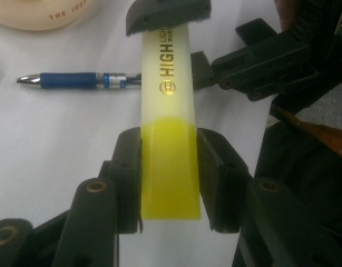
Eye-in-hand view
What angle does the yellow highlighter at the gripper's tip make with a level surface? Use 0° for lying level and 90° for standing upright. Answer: 2 degrees
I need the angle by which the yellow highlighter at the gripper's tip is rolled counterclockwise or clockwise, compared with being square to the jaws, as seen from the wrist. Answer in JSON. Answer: {"direction": "none", "degrees": 0}
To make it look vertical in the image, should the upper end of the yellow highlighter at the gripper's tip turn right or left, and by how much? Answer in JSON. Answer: {"turn": "right", "degrees": 2}
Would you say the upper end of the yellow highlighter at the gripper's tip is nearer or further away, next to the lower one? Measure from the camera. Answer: Further away
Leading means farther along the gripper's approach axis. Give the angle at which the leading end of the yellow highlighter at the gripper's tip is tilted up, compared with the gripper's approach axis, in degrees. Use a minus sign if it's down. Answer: 53
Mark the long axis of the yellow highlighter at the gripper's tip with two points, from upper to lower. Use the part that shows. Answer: <165, 26> and <172, 219>
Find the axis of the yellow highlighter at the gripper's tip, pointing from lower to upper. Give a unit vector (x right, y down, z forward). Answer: [-0.03, -0.94, 0.33]
